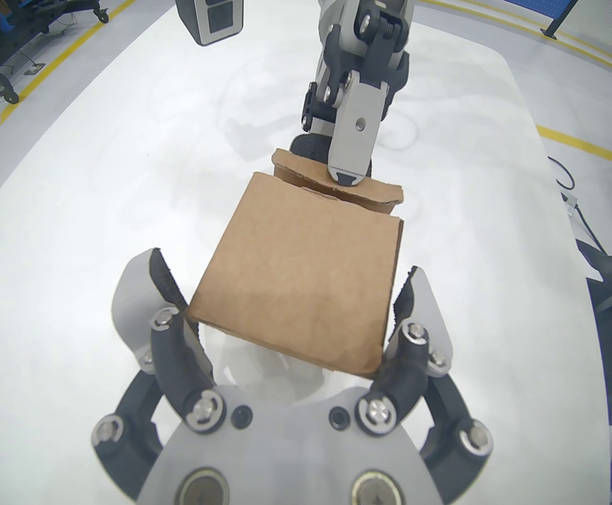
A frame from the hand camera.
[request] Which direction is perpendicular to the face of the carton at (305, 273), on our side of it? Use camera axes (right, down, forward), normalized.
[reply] [0.13, -0.44, -0.89]
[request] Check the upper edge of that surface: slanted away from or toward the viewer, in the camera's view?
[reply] away
